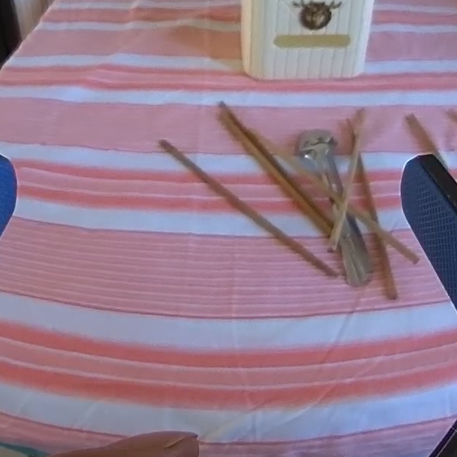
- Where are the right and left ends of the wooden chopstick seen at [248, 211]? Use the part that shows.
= [338, 276] and [160, 140]
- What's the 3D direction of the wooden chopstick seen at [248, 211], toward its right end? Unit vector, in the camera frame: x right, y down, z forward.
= [0.68, 0.59, -0.44]
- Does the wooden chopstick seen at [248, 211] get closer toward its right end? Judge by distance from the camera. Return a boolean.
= true
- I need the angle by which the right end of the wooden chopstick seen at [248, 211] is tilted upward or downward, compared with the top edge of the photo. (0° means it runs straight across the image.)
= down by 38 deg
